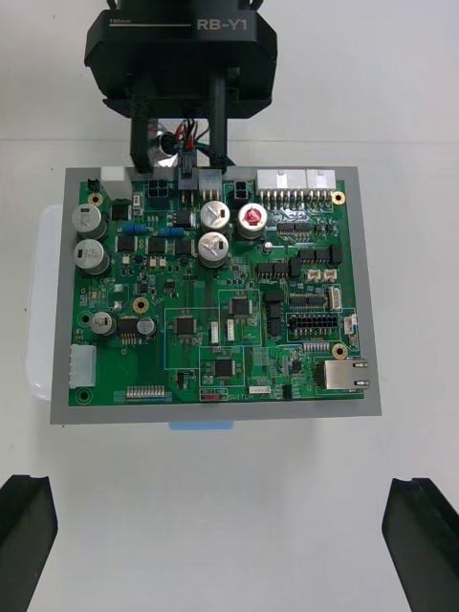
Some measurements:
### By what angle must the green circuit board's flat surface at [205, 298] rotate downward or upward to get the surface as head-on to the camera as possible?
turn it 13 deg down

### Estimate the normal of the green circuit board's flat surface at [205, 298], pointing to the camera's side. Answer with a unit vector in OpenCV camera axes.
[0.03, -0.21, -0.98]

